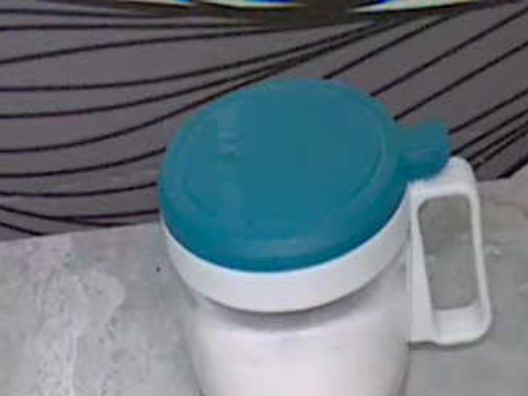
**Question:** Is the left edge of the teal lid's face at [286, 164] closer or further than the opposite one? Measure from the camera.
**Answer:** further

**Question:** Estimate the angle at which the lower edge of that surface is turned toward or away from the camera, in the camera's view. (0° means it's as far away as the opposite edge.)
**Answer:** toward the camera by 54°

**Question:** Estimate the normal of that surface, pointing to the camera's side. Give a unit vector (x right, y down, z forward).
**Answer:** [-0.14, -0.79, -0.60]

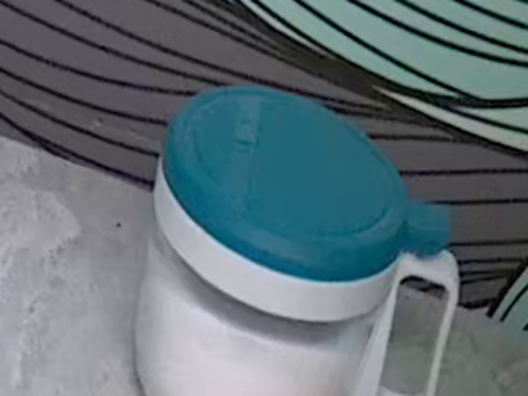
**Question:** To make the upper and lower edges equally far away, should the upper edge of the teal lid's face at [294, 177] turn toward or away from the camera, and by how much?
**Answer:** turn it toward the camera by 58°

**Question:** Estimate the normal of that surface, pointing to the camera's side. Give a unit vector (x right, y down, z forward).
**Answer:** [0.24, -0.82, -0.52]

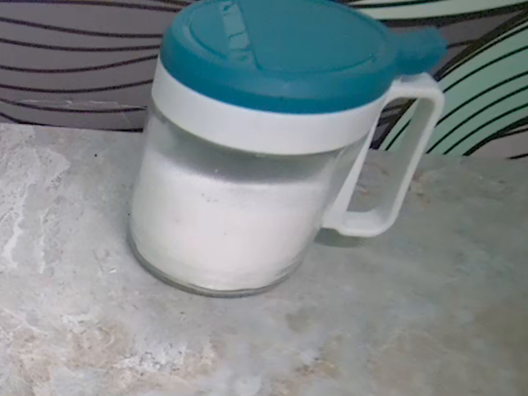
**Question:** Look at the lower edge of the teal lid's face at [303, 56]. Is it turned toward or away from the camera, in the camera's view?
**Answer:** toward the camera

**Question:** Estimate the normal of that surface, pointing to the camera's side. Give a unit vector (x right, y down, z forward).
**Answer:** [0.30, -0.80, -0.52]

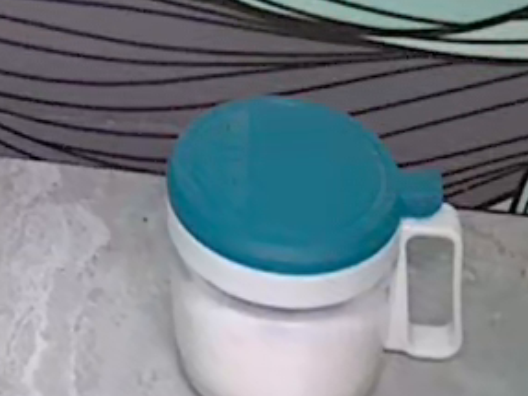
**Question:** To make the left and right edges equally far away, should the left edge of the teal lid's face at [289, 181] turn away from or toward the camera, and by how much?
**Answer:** turn it away from the camera by 4°

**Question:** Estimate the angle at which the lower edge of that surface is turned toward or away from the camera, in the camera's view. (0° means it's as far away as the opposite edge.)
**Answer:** toward the camera by 50°

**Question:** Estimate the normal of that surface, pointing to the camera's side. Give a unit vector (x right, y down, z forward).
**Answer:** [0.03, -0.76, -0.65]

